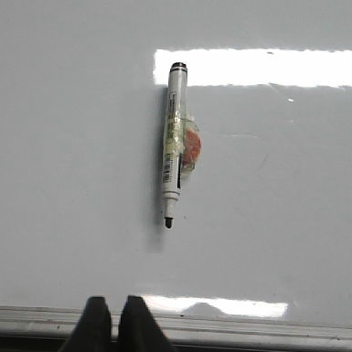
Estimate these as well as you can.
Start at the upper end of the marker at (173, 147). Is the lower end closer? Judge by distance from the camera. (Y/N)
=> Y
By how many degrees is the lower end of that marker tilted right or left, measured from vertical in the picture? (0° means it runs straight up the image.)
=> 4 degrees left
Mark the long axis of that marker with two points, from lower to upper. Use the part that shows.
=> (168, 228) and (178, 62)
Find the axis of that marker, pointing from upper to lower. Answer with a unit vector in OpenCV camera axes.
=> (-0.05, 0.93, -0.36)
